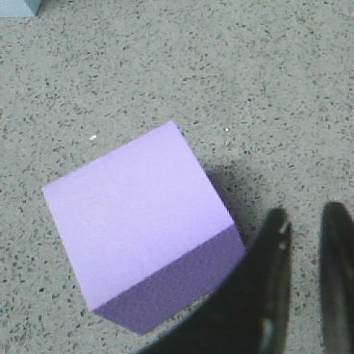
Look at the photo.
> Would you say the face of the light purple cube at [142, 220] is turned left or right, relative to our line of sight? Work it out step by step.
Normal (right, down, forward): (-0.23, -0.42, -0.88)
Result: left
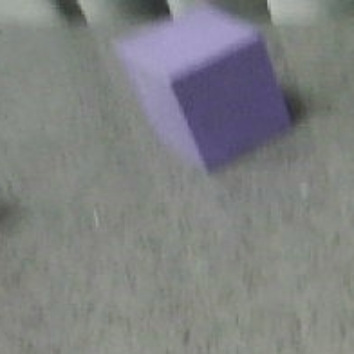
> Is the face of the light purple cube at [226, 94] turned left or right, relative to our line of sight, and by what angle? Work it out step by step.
Normal (right, down, forward): (0.47, 0.33, -0.82)
Result: 32 degrees right
